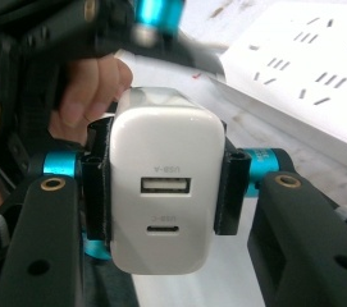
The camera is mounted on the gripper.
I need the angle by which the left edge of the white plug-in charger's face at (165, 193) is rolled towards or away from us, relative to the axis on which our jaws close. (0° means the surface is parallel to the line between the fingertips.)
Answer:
0°
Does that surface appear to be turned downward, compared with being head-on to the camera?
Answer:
yes
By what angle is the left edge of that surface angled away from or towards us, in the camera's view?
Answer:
7° towards us
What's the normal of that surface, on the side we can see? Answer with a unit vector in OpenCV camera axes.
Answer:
(0.14, 0.30, -0.95)
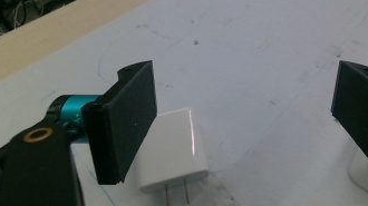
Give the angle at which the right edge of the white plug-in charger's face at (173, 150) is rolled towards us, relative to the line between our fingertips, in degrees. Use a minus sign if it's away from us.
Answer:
-2
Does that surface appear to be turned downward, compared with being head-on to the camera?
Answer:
no
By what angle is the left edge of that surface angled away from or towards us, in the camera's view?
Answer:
8° away from us
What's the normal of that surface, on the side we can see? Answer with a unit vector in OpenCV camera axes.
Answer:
(-0.09, -0.51, -0.85)
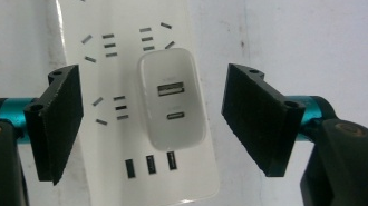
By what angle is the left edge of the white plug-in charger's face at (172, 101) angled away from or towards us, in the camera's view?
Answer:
10° towards us
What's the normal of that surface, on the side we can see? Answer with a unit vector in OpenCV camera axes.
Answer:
(0.22, -0.01, -0.98)
